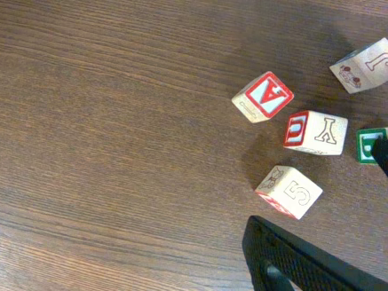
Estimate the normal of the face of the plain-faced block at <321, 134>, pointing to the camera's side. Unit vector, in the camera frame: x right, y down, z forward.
(0.21, -0.04, -0.98)
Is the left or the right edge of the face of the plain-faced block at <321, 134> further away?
Right.
